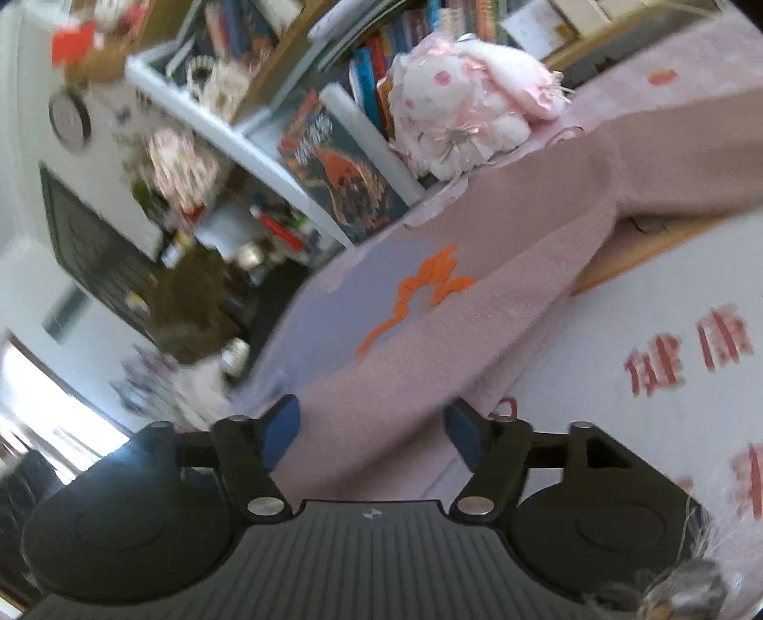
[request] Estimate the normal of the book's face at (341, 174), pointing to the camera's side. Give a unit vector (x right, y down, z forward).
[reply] (-0.59, 0.62, -0.52)
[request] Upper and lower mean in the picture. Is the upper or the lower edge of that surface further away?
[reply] lower
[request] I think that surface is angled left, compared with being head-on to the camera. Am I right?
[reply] yes
